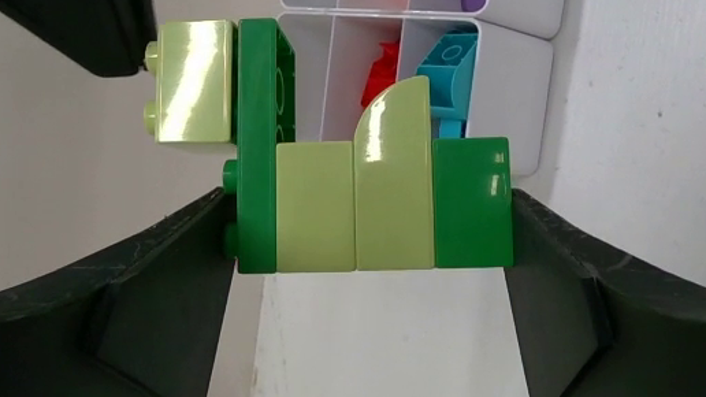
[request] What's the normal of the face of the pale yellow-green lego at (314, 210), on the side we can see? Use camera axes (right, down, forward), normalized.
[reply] [-0.07, 0.02, -1.00]
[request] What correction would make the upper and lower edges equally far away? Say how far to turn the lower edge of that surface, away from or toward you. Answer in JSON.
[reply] {"turn": "toward", "degrees": 2}
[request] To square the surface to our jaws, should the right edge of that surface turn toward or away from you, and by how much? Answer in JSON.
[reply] {"turn": "none", "degrees": 0}
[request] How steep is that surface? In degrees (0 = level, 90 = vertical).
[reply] 54 degrees
